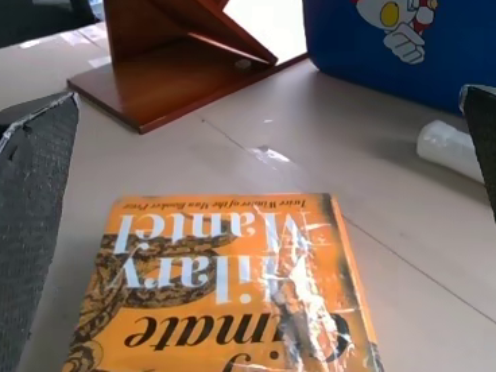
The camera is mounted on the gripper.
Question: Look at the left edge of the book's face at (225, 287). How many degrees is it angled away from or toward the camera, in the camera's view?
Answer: 2° away from the camera.

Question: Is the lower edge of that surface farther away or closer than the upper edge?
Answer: Closer.

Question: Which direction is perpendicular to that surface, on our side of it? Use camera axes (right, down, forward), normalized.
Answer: [-0.01, -0.79, -0.61]

